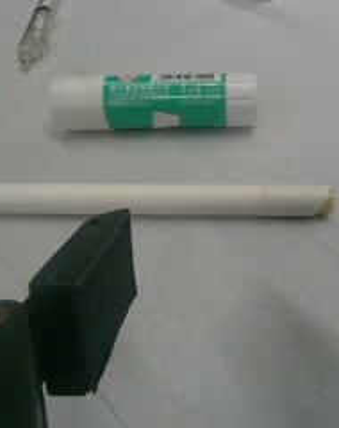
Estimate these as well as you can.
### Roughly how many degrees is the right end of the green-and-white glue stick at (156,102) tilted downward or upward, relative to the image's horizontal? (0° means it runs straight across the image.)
Upward by 3 degrees.

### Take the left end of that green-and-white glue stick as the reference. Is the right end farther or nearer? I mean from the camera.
Nearer.

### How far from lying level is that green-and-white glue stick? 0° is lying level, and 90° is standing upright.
1 degree.

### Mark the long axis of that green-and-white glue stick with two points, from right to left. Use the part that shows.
(256,98) and (50,108)

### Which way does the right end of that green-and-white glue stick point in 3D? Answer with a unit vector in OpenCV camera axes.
[0.99, -0.03, -0.16]

